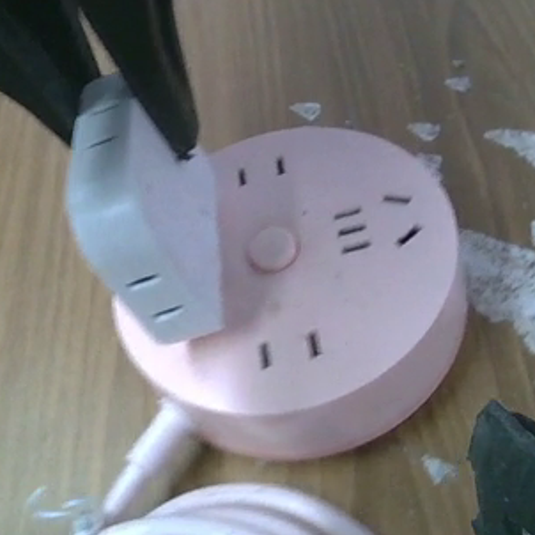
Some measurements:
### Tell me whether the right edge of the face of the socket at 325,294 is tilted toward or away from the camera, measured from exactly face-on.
Toward the camera.

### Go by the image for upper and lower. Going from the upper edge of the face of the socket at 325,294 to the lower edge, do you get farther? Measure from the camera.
No.

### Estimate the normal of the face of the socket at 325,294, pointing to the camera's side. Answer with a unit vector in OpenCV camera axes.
x=-0.20, y=-0.55, z=-0.81

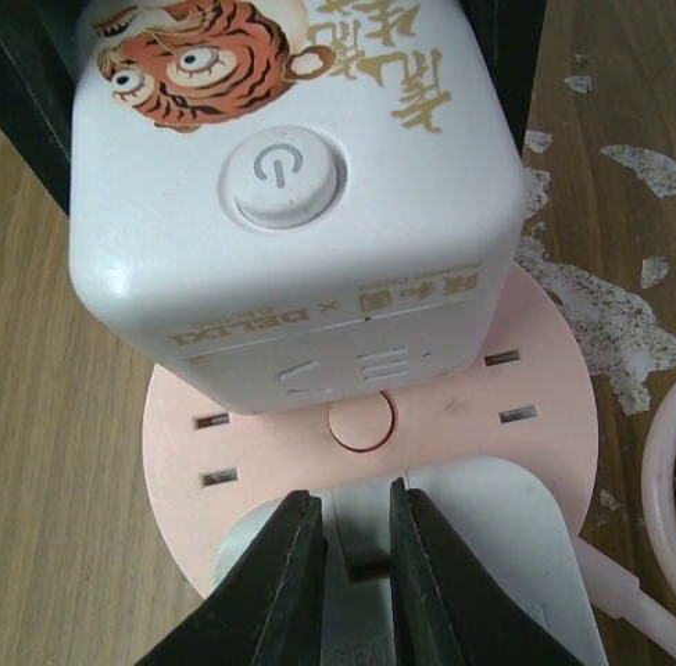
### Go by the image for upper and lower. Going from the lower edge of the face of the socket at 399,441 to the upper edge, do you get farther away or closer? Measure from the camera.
Farther away.

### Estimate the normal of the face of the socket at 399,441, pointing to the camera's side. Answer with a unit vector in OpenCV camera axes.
x=-0.16, y=-0.37, z=-0.92

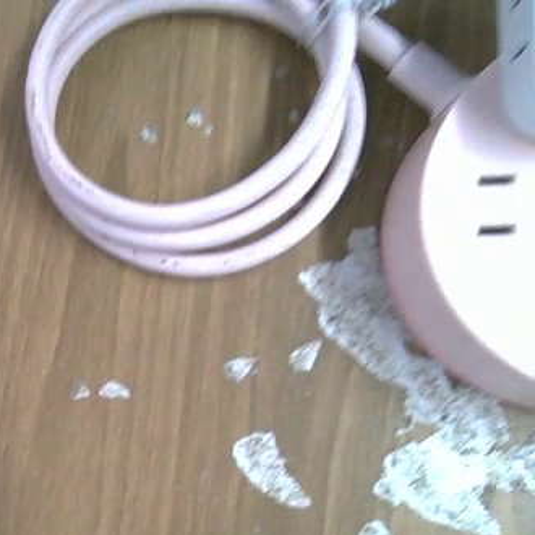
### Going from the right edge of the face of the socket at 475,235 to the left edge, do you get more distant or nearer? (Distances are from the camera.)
Nearer.

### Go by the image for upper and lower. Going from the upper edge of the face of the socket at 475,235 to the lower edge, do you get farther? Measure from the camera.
No.

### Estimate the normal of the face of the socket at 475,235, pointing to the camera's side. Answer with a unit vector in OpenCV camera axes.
x=0.12, y=-0.25, z=-0.96

